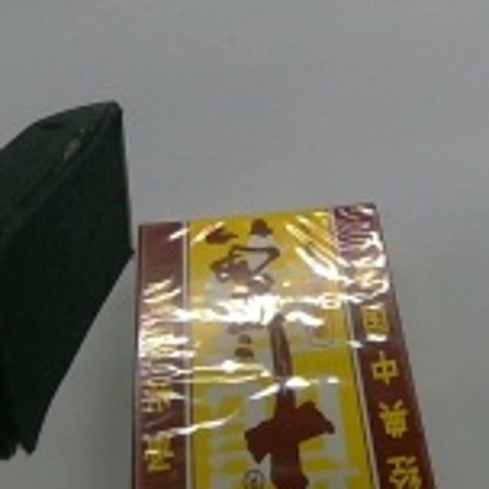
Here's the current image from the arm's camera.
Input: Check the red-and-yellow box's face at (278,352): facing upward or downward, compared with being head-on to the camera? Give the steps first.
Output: Normal (right, down, forward): [-0.05, -0.53, -0.85]
Result: up
